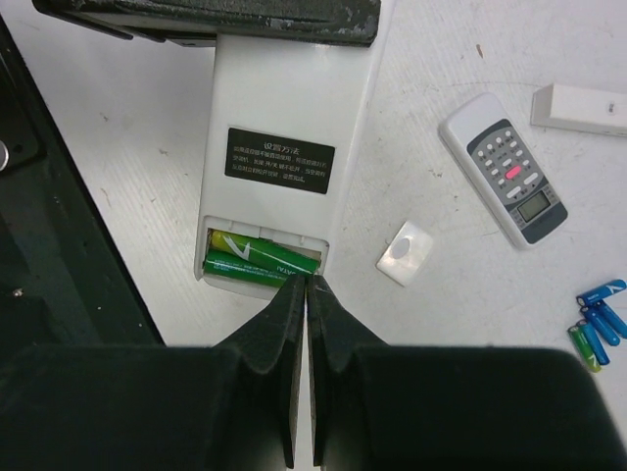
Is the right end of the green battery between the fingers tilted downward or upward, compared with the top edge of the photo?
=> down
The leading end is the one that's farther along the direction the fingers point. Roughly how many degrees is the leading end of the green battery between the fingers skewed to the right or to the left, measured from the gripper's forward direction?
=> left by 74°
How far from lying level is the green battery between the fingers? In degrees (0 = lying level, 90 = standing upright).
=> 9°
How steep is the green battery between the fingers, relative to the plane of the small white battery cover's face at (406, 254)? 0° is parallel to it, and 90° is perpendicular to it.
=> 5°
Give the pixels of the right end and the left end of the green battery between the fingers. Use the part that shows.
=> (316, 271) and (210, 237)
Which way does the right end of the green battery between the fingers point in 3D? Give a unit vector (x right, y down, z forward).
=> [0.95, 0.30, -0.05]
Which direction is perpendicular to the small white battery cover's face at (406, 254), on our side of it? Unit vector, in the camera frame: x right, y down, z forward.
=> [0.05, -0.03, -1.00]
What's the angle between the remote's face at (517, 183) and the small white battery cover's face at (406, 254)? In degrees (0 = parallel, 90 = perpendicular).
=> 4°
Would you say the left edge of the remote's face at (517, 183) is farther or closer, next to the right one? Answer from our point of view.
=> closer
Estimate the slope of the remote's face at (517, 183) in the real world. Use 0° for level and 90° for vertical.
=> 1°
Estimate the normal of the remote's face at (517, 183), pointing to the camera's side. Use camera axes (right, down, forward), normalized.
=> [0.10, 0.02, -0.99]
